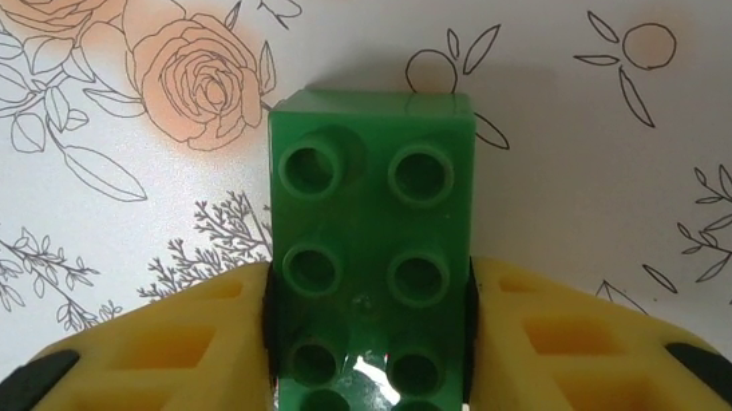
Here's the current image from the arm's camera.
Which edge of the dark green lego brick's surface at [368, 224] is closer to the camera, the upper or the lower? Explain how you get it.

Normal (right, down, forward): x=-0.11, y=0.35, z=-0.93
Result: The upper edge.

